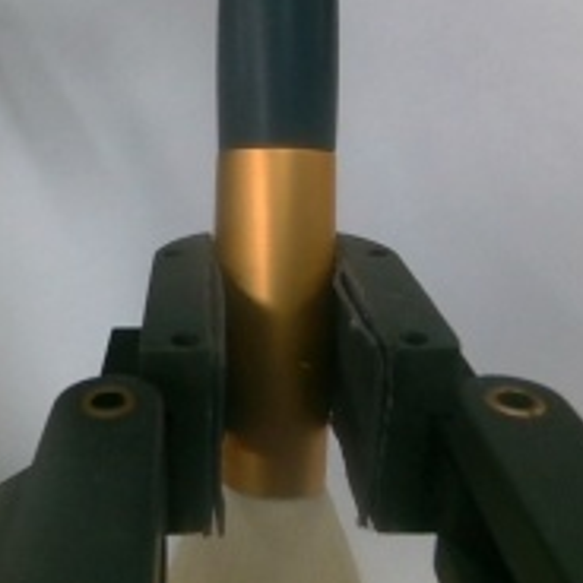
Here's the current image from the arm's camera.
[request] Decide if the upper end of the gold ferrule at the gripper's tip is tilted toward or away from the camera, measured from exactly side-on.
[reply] Toward.
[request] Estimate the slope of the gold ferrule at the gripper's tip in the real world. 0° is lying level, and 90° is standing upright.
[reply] 39 degrees.
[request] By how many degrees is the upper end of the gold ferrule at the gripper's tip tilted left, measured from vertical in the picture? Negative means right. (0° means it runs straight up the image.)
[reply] -1
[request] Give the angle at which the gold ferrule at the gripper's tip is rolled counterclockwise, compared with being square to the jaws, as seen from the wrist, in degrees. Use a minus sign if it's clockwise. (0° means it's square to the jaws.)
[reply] 0
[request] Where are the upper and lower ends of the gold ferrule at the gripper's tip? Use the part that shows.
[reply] (280, 150) and (274, 496)
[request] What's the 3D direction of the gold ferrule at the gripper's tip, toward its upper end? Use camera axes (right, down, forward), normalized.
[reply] x=0.02, y=-0.99, z=-0.16
